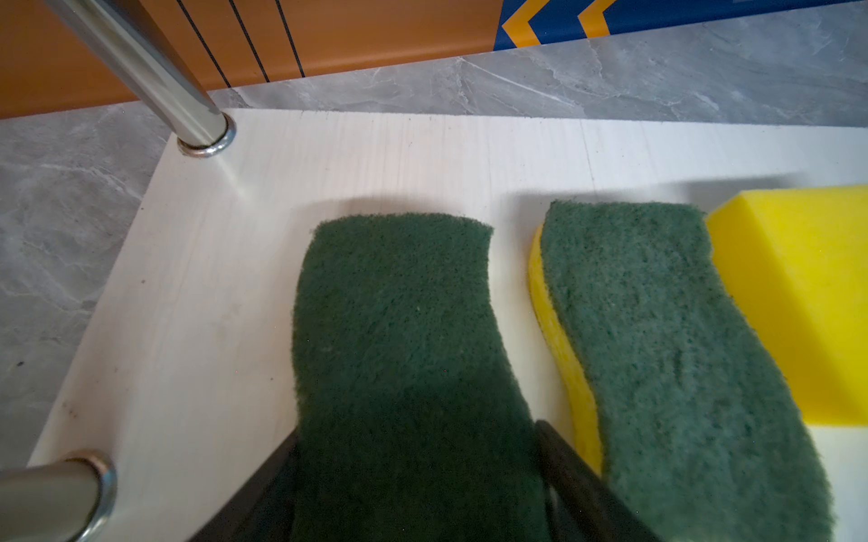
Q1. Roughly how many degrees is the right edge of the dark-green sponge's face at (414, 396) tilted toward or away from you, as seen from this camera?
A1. away from me by 1 deg

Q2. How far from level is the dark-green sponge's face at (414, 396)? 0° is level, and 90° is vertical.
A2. 4 deg

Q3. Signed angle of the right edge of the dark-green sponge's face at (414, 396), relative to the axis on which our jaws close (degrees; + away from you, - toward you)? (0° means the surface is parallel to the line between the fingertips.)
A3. 2

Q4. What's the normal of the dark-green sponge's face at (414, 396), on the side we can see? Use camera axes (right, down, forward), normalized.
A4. [0.07, -0.43, -0.90]

